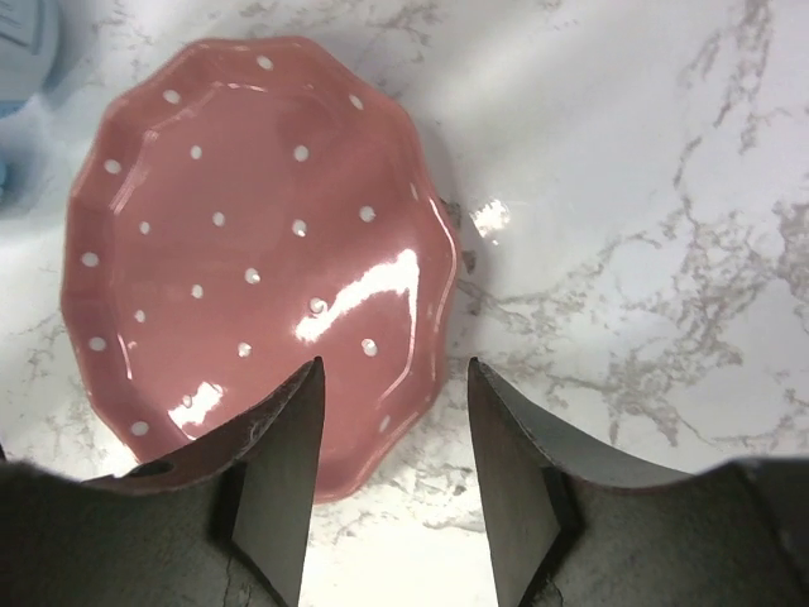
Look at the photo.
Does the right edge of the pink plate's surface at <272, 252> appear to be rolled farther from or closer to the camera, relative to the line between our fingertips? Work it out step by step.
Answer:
Normal (right, down, forward): x=-0.35, y=0.06, z=-0.93
Line between the fingertips: x=1.00, y=-0.01, z=0.01
Result: closer
